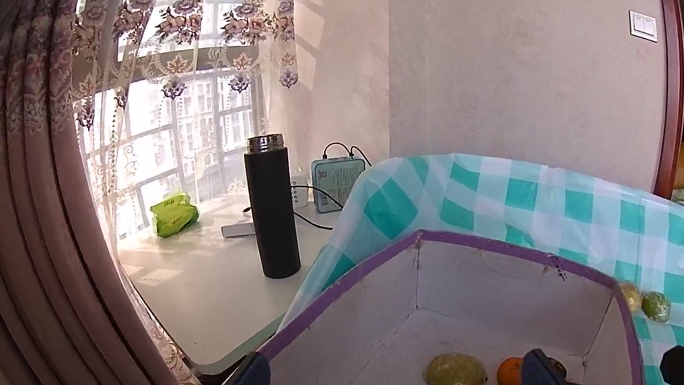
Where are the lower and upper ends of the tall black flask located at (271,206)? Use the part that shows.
(284,277) and (263,135)

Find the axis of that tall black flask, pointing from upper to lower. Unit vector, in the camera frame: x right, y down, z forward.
x=0.07, y=0.97, z=0.25

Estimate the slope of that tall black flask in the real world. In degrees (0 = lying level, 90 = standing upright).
87 degrees

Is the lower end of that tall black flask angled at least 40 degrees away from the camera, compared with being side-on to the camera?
no

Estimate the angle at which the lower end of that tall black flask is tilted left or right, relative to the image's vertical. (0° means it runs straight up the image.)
right by 9 degrees

